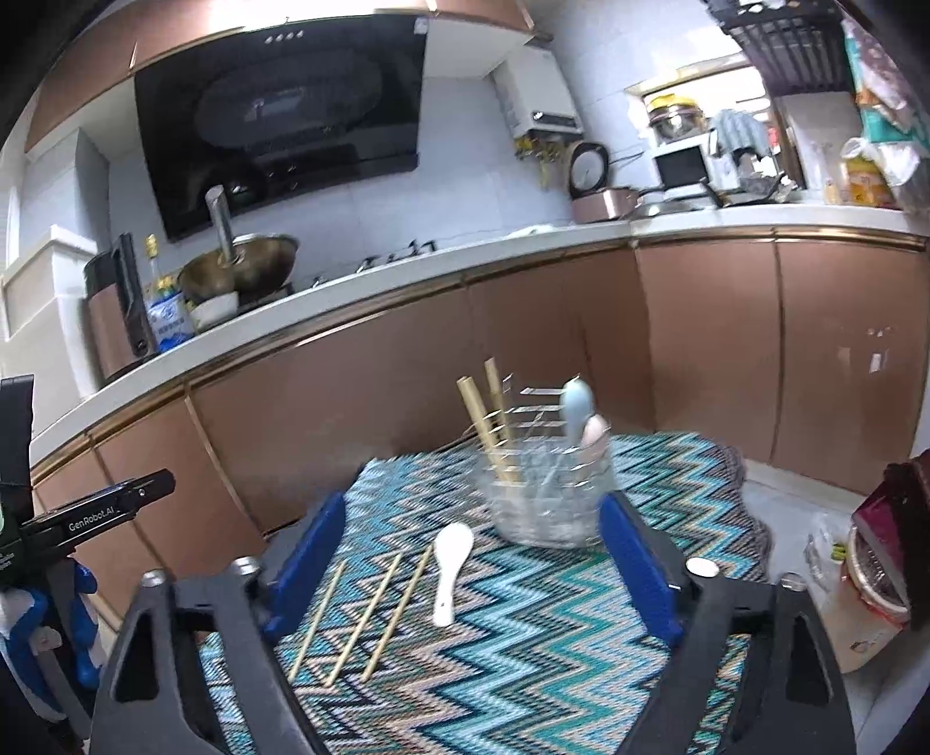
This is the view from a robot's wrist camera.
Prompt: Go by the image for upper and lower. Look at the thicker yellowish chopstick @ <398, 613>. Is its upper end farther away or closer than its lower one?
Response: Farther away.

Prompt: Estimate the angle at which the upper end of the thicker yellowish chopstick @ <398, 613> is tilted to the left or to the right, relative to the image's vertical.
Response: Right by 27°.

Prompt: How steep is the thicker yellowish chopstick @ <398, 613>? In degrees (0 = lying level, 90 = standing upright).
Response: 0°.

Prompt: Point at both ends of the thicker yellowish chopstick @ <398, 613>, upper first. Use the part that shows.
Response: <432, 544> and <363, 681>

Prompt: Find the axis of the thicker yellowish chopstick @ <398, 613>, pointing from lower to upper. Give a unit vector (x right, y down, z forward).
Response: (0.28, -0.36, 0.89)

